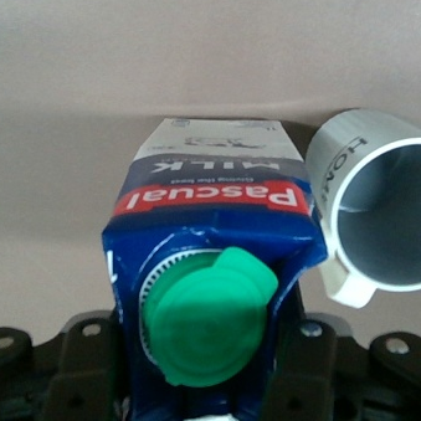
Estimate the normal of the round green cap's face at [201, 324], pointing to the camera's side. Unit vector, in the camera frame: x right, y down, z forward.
x=0.09, y=0.20, z=-0.98
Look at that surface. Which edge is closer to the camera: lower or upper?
Upper.
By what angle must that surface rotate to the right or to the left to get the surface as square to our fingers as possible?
Turn it 9 deg left.
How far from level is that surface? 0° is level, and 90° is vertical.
12 deg.
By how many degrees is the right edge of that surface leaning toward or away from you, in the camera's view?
5 deg away.
